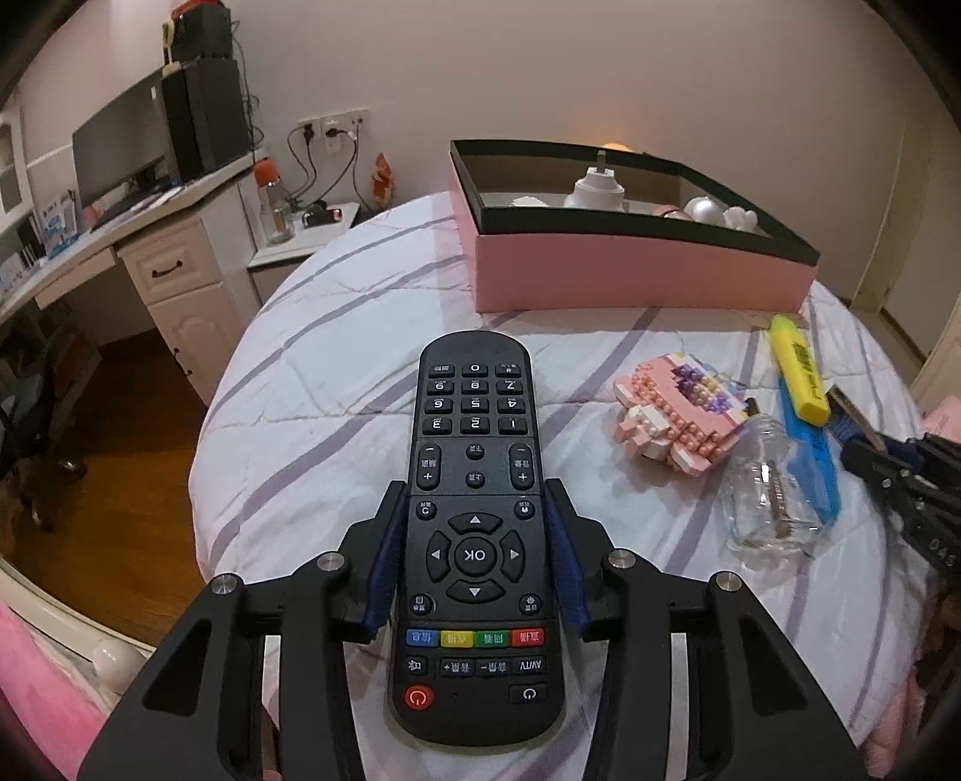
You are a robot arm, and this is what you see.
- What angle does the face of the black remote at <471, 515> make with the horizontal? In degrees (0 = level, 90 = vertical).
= 1°
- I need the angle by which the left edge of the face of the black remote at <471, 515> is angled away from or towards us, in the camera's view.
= 0°
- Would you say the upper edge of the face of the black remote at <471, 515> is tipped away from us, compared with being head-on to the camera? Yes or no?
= yes
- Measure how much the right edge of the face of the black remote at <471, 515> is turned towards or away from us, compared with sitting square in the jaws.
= towards us by 1°
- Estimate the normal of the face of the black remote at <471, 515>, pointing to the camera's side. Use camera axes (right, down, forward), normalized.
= [0.02, -0.67, -0.74]
